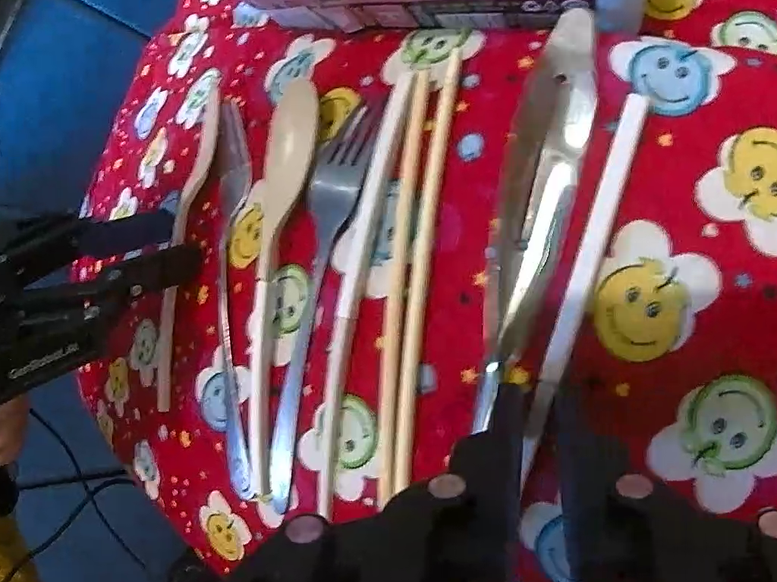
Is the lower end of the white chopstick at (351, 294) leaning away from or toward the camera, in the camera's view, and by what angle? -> 7° away from the camera.
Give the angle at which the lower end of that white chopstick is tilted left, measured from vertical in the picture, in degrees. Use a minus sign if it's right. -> 11
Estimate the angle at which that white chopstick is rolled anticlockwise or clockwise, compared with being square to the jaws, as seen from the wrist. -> 13° clockwise.
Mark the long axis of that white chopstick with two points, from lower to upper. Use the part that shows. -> (323, 519) and (407, 74)
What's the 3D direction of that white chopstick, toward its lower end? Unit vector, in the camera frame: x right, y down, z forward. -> [-0.20, 0.98, 0.08]
